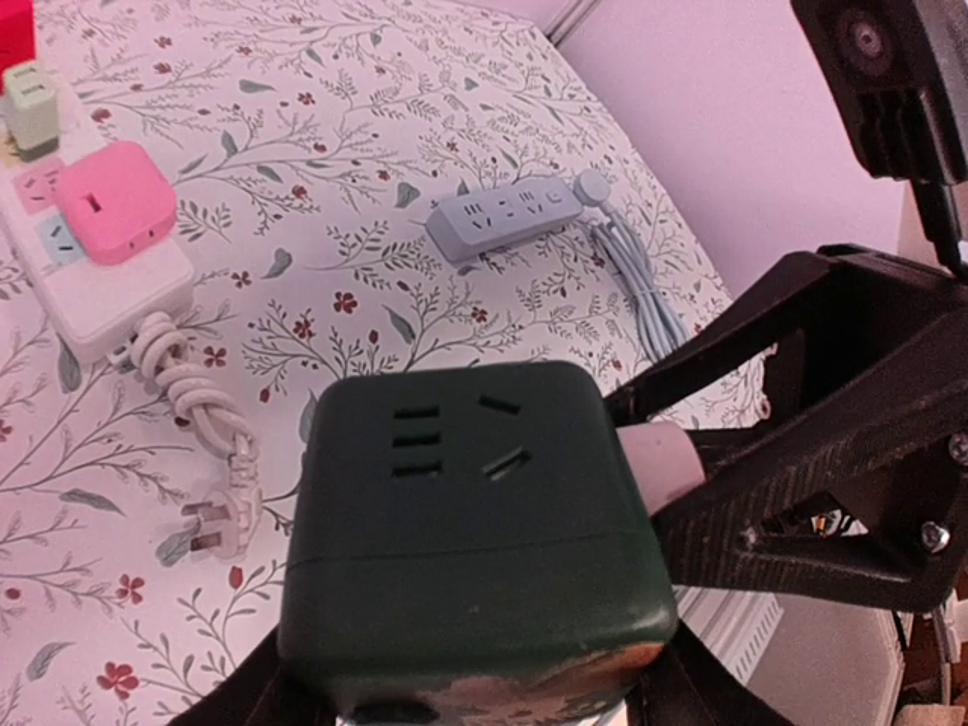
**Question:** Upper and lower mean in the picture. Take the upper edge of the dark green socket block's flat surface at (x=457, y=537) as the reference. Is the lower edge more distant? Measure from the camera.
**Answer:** no

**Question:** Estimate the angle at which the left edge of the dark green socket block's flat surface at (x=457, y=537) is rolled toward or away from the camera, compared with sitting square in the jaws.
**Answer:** 1 degree away from the camera

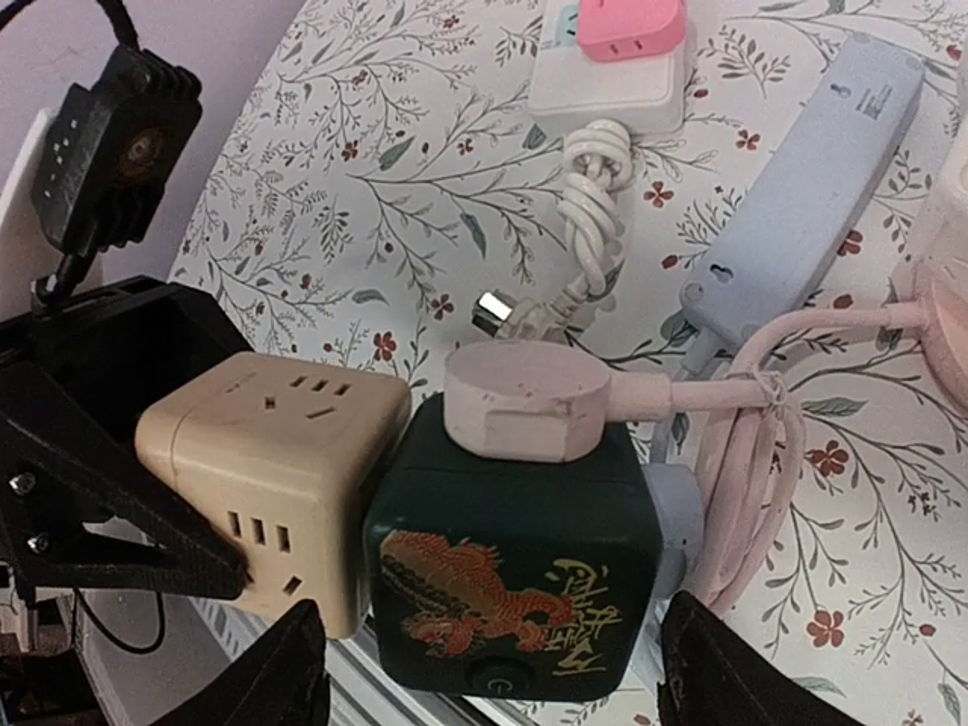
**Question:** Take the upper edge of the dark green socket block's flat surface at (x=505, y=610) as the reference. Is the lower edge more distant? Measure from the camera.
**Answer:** yes

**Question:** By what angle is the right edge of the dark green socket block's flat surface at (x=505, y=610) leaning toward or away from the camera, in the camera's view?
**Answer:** 3 degrees toward the camera

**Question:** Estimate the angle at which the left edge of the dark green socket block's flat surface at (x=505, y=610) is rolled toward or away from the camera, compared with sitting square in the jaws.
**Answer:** 4 degrees away from the camera

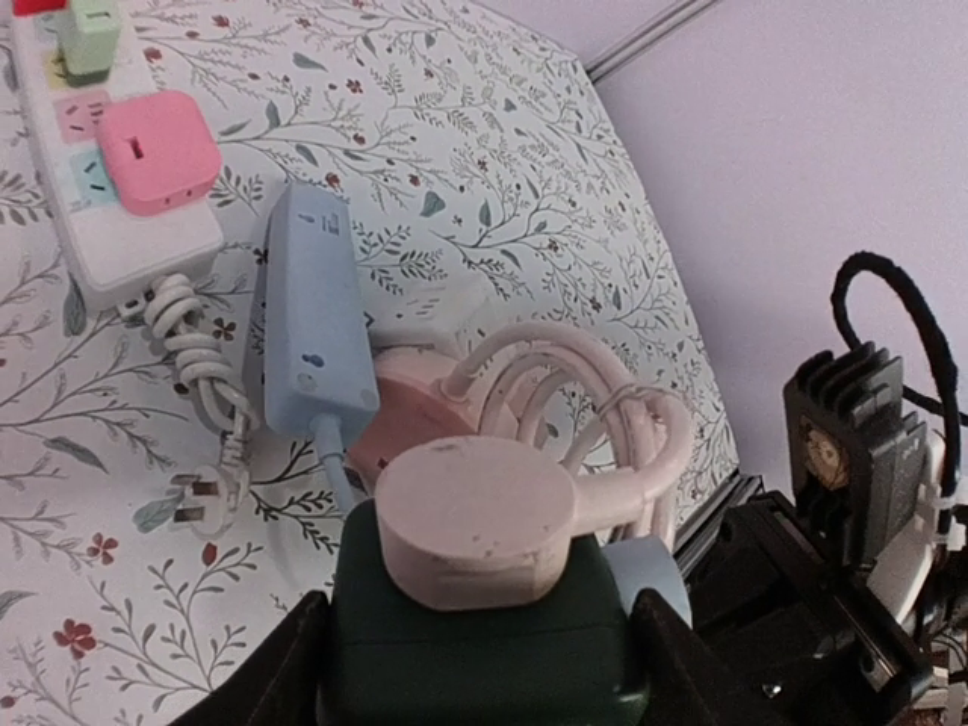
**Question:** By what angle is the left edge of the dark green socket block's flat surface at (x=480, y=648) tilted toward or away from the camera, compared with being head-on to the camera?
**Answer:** 3 degrees toward the camera

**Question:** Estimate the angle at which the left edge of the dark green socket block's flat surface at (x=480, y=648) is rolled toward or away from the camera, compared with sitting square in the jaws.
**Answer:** 3 degrees toward the camera

